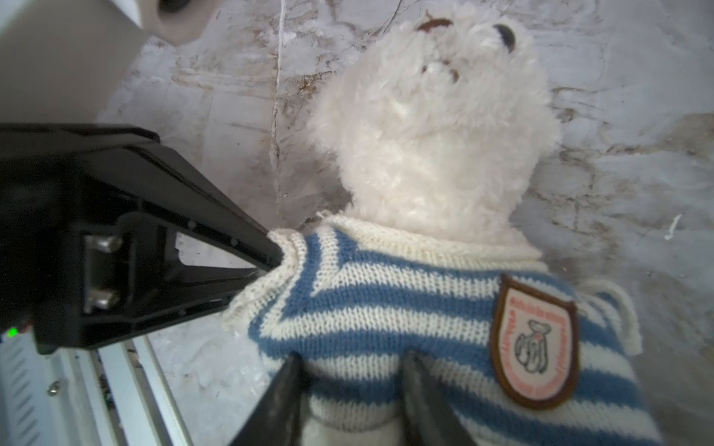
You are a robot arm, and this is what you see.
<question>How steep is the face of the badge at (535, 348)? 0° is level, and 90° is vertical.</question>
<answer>12 degrees.</answer>
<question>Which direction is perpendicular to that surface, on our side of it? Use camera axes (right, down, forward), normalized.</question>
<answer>x=0.00, y=-0.39, z=-0.92</answer>
